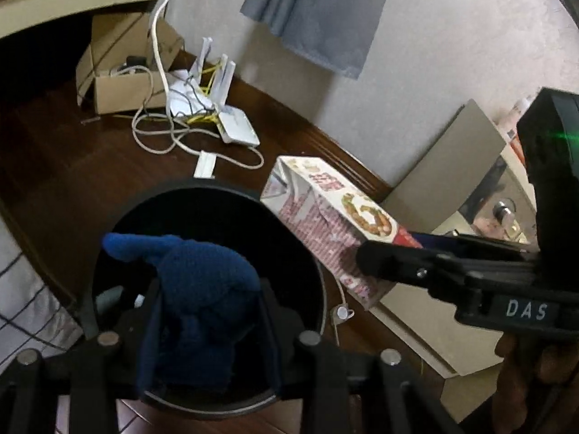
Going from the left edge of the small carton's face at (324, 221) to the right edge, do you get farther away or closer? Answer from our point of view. closer
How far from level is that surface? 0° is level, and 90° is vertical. 77 degrees
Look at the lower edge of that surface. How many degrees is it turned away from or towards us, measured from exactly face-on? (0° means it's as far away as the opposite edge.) 7 degrees away
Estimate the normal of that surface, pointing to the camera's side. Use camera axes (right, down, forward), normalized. (-0.62, 0.09, -0.78)
